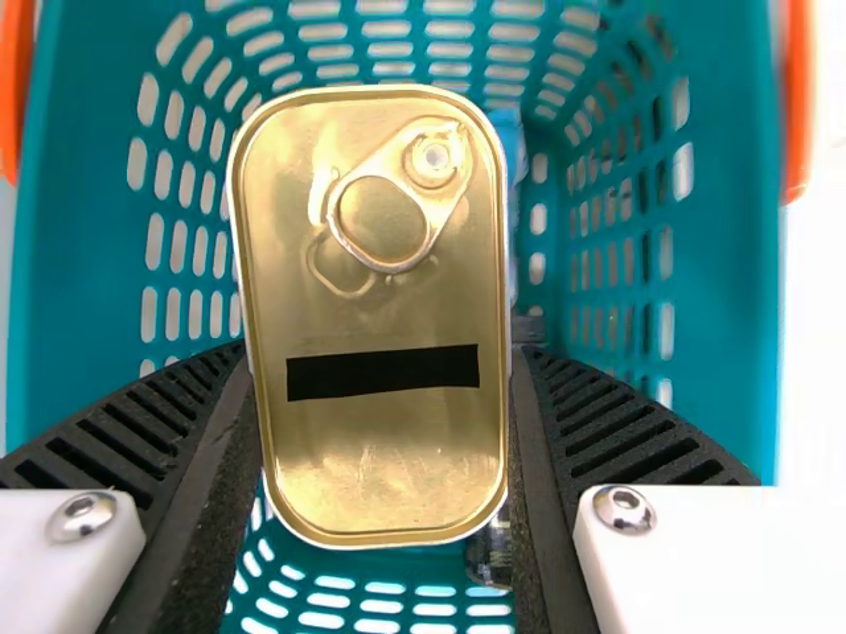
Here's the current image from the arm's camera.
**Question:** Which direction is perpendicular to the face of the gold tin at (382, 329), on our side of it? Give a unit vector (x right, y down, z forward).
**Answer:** x=0.03, y=0.13, z=-0.99

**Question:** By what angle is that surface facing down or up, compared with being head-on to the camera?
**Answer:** down by 9 deg

